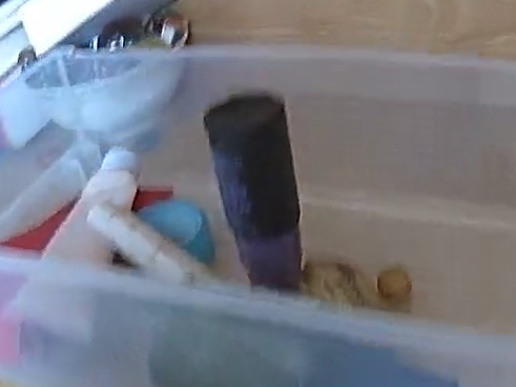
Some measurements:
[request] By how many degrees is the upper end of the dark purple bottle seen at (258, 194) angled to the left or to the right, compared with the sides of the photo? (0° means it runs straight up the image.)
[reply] 12 deg to the left.
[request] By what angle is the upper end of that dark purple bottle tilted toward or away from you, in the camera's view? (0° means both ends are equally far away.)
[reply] 34 deg toward me.
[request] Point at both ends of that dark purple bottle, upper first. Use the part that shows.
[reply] (238, 94) and (280, 294)
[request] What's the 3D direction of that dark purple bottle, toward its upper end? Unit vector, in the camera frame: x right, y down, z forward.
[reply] (-0.18, -0.82, -0.54)
